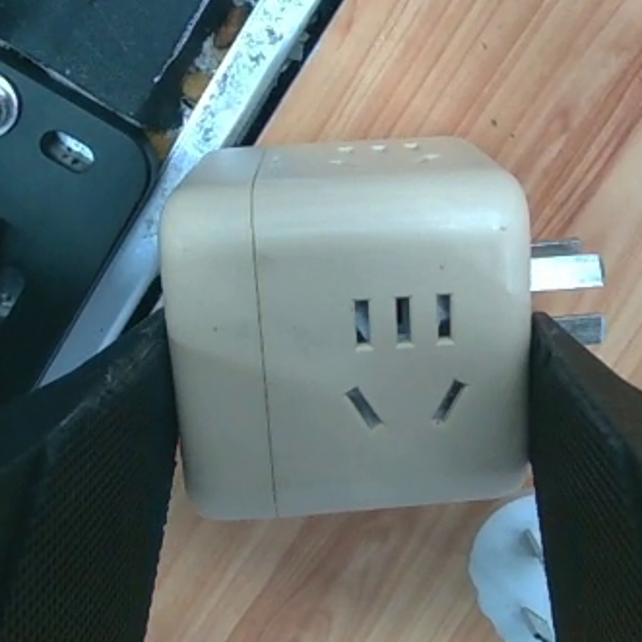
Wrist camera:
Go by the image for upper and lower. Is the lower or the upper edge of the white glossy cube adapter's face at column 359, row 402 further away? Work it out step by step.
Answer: Normal (right, down, forward): x=0.00, y=0.34, z=-0.94
Result: Lower
